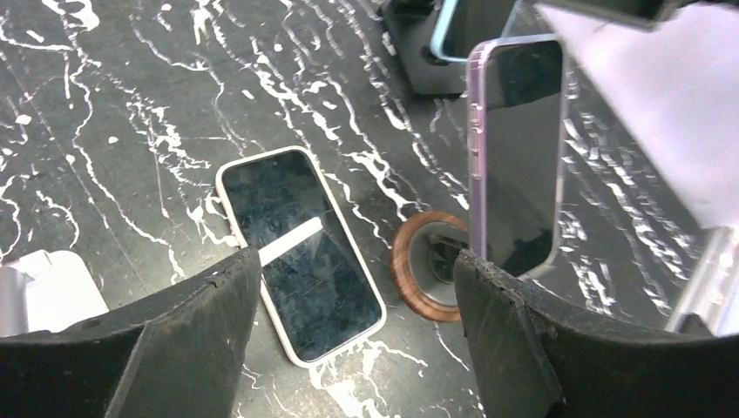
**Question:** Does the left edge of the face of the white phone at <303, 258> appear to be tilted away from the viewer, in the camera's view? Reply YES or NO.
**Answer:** NO

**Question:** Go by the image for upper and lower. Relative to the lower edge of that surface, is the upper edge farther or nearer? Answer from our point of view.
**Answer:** farther

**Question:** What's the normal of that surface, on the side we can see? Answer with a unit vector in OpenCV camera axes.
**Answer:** x=0.40, y=-0.33, z=-0.85

